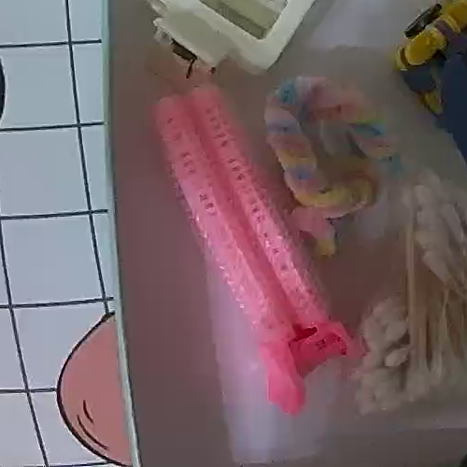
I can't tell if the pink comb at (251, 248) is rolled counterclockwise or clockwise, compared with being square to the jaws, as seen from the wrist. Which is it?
counterclockwise
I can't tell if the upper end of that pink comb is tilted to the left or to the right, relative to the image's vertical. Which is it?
to the left
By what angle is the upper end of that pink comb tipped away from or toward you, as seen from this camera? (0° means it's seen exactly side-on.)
toward me by 8 degrees
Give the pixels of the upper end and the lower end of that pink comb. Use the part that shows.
(178, 91) and (331, 397)
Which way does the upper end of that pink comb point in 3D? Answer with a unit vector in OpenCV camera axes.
x=-0.42, y=-0.91, z=-0.09
